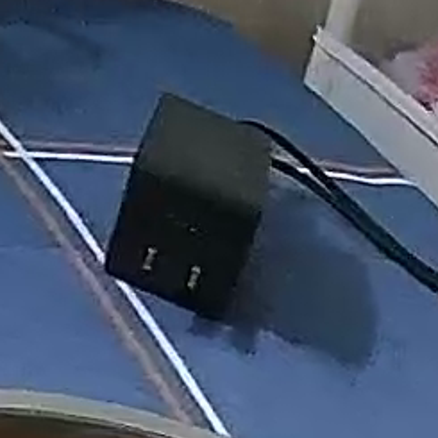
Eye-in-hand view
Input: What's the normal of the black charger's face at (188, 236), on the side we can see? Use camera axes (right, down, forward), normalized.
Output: [-0.06, 0.38, -0.92]
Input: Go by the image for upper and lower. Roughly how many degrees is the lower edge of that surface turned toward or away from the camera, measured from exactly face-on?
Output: 24 deg away
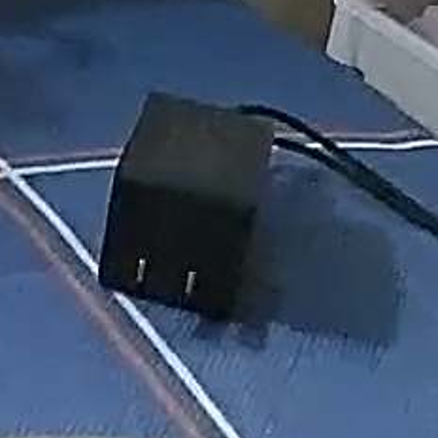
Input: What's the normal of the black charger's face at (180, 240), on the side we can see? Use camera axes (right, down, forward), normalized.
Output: [-0.07, 0.45, -0.89]
